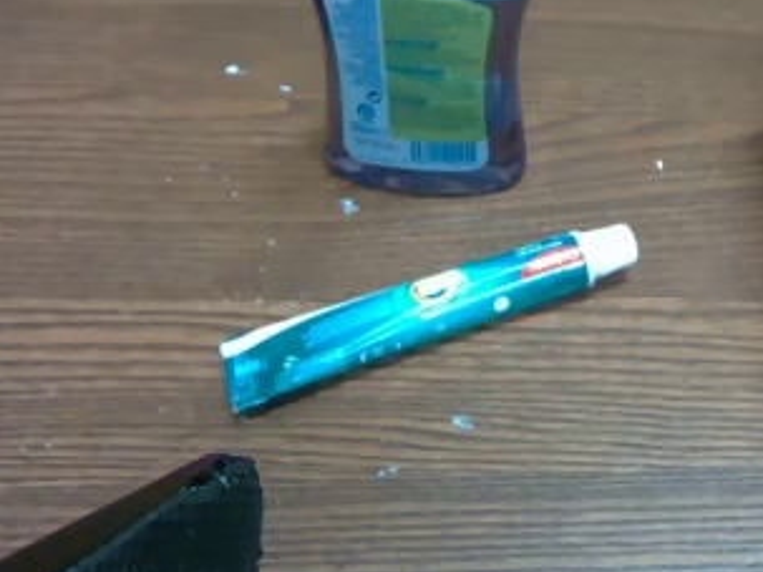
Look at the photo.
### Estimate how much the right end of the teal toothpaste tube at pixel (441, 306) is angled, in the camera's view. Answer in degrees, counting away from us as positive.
7

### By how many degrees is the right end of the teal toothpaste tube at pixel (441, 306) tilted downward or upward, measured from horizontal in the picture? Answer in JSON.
{"direction": "up", "degrees": 19}

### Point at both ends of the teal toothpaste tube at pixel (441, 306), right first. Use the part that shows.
(634, 240) and (223, 382)

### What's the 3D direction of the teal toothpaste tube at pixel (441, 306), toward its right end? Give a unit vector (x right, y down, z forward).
x=0.95, y=-0.31, z=0.06

